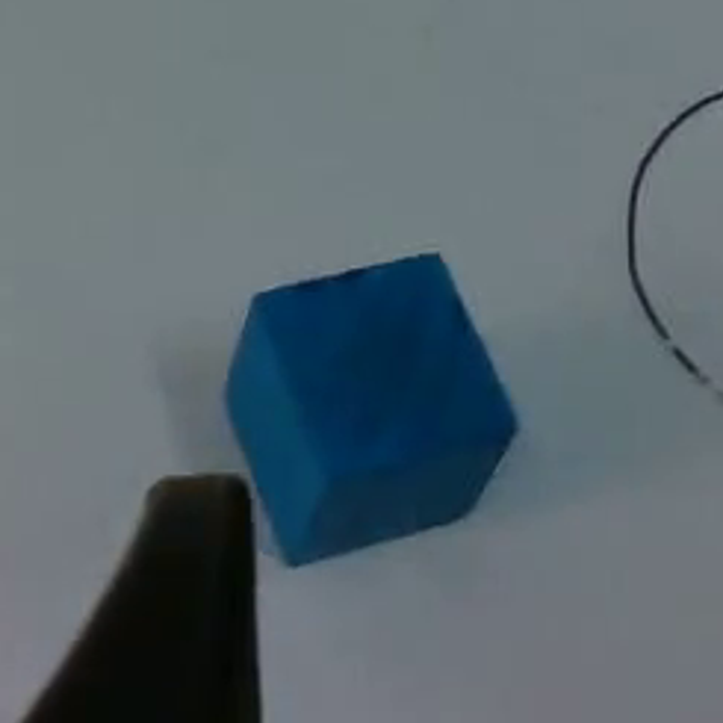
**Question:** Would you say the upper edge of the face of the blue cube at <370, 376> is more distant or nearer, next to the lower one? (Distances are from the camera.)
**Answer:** more distant

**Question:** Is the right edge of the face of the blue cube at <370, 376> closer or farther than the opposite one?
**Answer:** farther

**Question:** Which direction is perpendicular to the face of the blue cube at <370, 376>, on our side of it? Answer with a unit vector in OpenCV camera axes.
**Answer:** (0.18, -0.50, -0.85)

